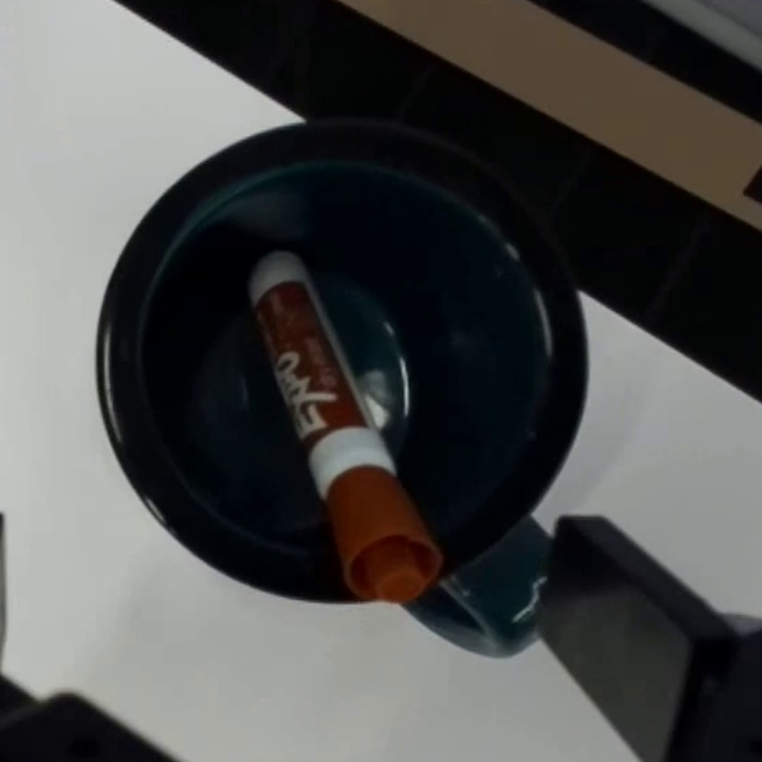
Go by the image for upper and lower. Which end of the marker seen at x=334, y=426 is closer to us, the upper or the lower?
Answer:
the lower end
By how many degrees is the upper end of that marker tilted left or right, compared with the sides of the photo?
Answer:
left by 22°
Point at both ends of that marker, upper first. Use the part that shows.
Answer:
x=266, y=255 and x=404, y=602
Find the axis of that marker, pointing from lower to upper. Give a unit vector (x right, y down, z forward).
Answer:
x=-0.28, y=-0.59, z=0.75
